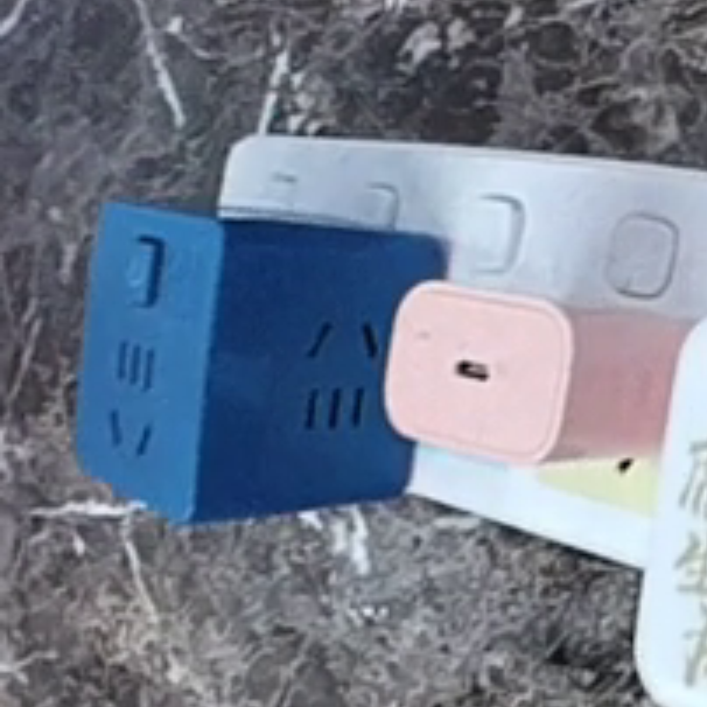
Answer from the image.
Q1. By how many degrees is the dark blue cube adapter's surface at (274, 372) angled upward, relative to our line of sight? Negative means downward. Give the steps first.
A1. Normal (right, down, forward): x=0.62, y=0.19, z=-0.76
Result: -13

